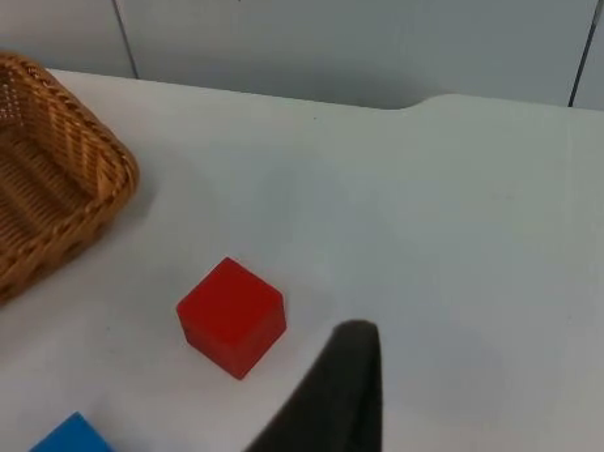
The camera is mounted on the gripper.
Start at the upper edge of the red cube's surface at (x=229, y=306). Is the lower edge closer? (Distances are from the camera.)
Yes.
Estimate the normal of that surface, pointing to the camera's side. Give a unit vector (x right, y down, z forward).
x=-0.06, y=-0.59, z=-0.81
